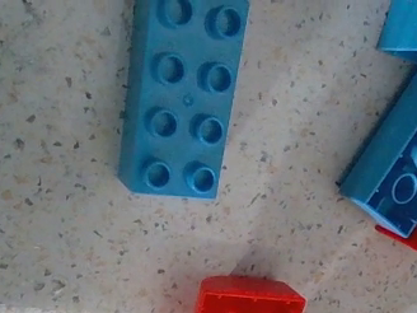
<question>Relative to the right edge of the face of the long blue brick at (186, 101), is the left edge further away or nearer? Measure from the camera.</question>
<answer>Nearer.</answer>
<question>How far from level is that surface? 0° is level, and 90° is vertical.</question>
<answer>1 degree.</answer>
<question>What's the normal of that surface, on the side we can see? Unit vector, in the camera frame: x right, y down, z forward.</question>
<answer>x=0.37, y=0.17, z=-0.91</answer>
